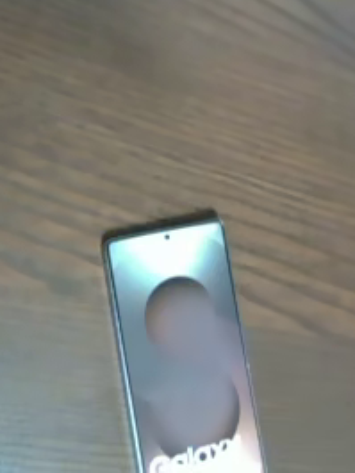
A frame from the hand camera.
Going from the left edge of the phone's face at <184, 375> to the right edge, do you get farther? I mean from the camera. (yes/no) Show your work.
Normal (right, down, forward): (0.47, 0.00, -0.88)
Result: yes
